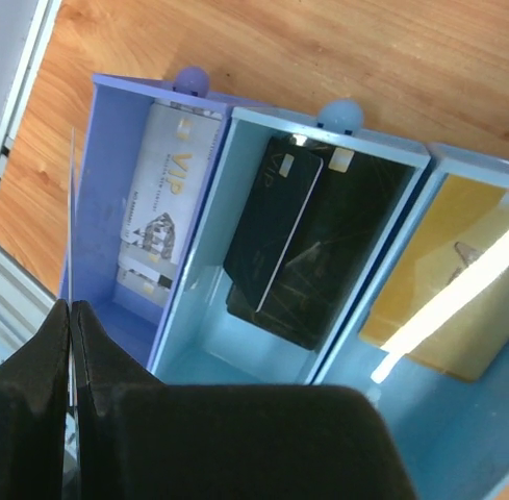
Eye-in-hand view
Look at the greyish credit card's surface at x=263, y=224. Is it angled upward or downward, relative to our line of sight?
Upward
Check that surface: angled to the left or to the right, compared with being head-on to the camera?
To the left
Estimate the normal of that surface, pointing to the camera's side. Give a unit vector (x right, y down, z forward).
x=-0.82, y=-0.13, z=-0.55
